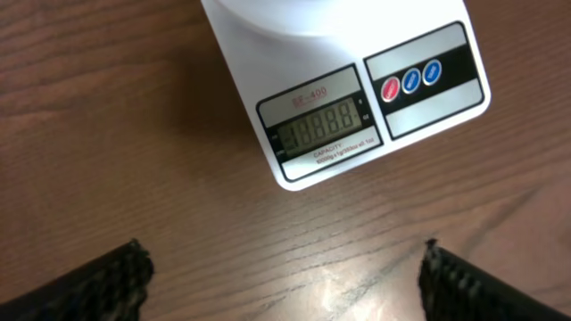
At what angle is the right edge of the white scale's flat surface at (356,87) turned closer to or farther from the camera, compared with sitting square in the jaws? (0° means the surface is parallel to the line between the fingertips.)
3° farther from the camera.
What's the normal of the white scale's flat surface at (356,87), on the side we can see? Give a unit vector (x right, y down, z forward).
[0.05, 0.12, -0.99]
